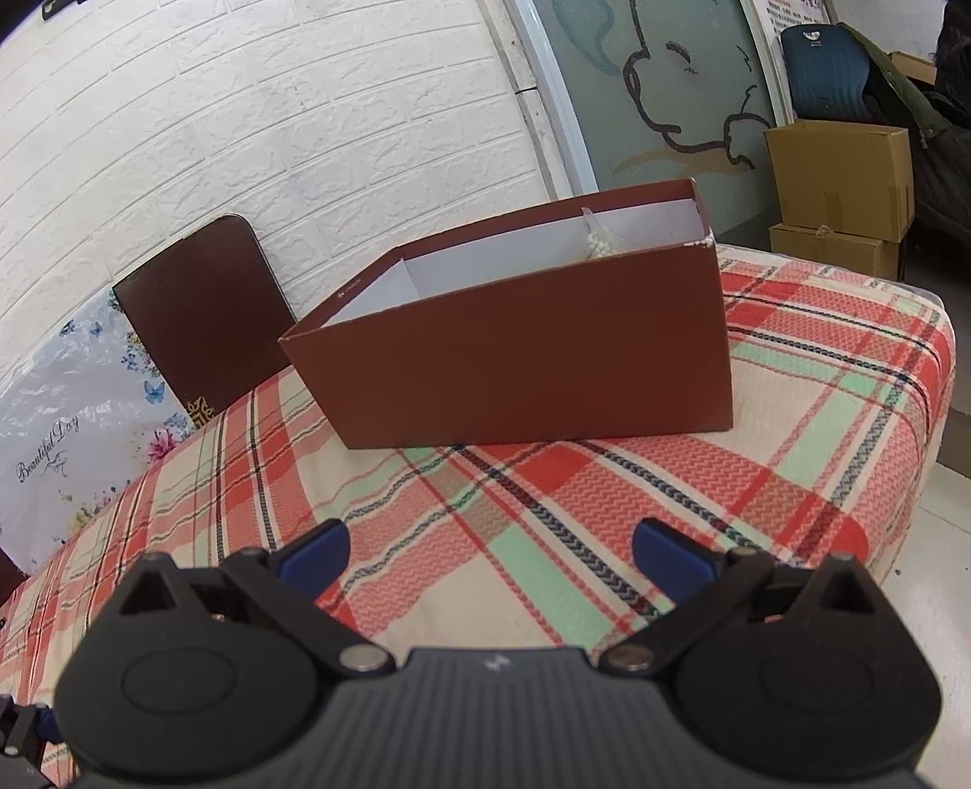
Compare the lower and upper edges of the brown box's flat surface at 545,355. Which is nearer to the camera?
the upper edge
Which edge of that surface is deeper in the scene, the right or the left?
the left edge
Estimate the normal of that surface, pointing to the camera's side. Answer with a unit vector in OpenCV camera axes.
(-0.32, 0.62, -0.71)
